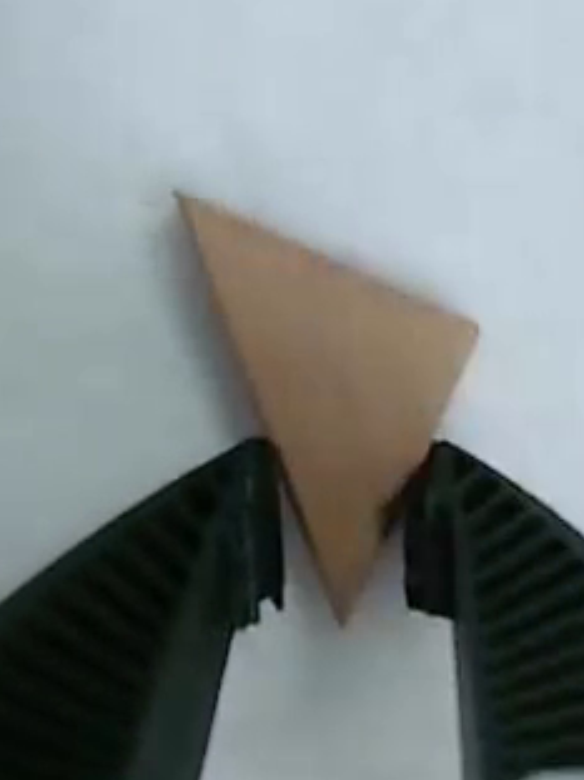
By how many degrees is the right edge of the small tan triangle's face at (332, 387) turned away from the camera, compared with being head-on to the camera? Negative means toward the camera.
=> -1
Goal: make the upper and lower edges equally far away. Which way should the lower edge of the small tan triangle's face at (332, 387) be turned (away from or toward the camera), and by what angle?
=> Turn it 6° toward the camera.
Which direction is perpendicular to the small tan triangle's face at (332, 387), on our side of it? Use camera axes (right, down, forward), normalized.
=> (-0.05, 0.11, -0.99)
